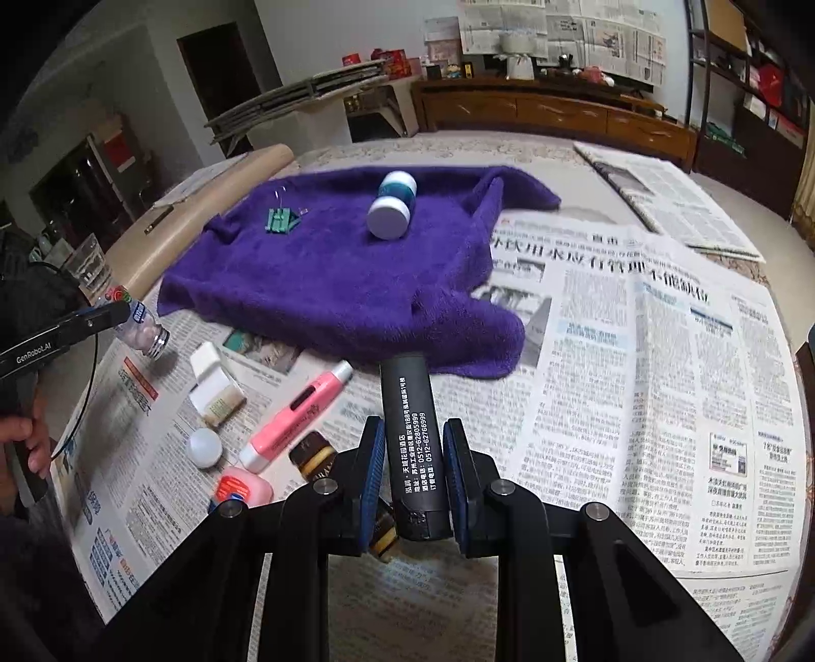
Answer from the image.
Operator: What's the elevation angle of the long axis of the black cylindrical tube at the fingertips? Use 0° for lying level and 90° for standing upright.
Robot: 2°
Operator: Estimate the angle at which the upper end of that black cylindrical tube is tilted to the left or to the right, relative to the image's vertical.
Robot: 9° to the left
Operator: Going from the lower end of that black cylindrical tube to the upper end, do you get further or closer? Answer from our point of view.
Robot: Further
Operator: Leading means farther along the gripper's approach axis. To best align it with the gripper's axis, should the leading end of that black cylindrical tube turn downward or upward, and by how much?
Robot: Turn it 40° downward
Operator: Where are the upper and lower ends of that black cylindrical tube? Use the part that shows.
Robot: 400,354 and 428,542
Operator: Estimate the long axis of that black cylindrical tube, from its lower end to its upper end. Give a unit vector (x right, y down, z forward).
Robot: (-0.13, -0.78, 0.62)
